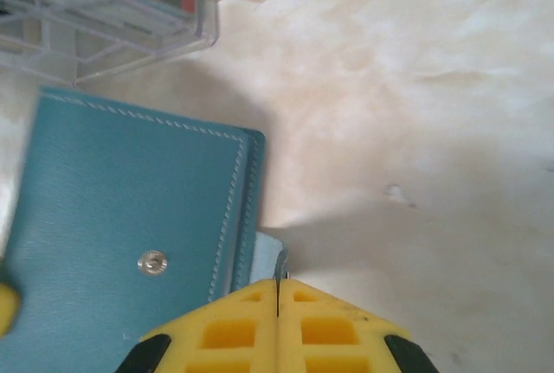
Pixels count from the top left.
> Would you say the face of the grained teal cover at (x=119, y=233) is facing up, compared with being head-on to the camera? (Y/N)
N
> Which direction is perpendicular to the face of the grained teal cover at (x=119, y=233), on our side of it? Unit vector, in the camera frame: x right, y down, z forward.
x=0.25, y=0.08, z=-0.97
